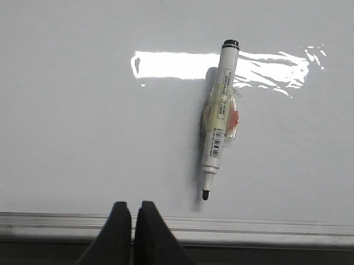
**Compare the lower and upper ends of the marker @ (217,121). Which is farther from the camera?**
the upper end

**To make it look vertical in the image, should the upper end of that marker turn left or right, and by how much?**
turn it left by 9 deg

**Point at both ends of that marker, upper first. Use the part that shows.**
(230,39) and (204,200)

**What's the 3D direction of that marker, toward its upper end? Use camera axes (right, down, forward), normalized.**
x=0.18, y=-0.96, z=0.20

